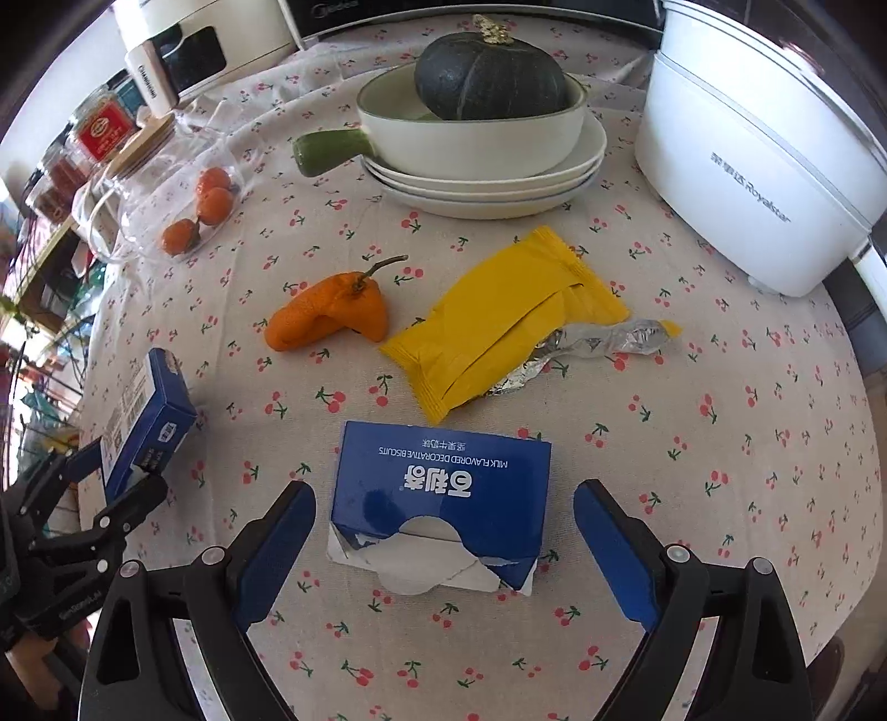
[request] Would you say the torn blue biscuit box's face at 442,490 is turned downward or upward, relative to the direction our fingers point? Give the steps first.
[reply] Normal (right, down, forward): (-0.15, -0.38, -0.91)
Fingers: (0.00, -0.17, 0.99)
Result: Up
